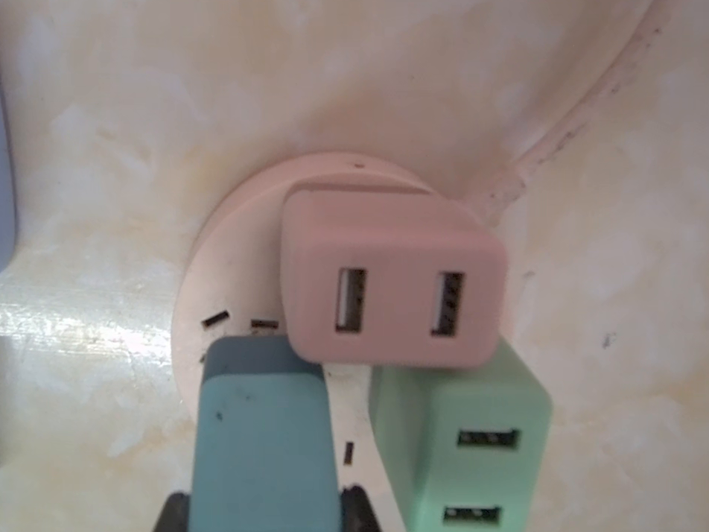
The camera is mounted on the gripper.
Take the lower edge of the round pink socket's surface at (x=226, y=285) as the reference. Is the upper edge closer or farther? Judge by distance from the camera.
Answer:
closer
